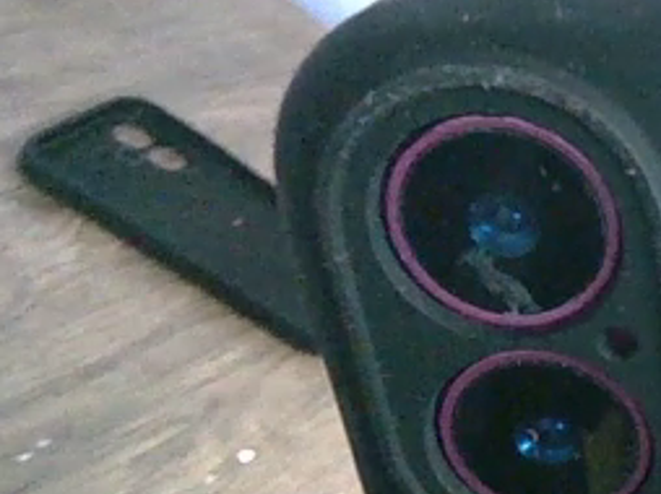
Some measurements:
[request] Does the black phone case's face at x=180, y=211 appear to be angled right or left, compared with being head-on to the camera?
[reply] right
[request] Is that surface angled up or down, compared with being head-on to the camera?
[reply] up
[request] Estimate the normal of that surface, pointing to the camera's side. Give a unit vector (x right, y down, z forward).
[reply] [0.41, -0.70, -0.59]
